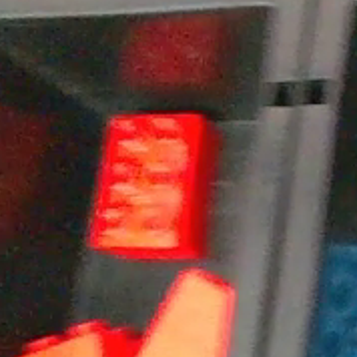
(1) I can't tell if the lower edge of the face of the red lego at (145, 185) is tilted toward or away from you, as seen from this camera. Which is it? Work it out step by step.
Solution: Normal (right, down, forward): (-0.41, -0.31, -0.86)
Result: Toward.
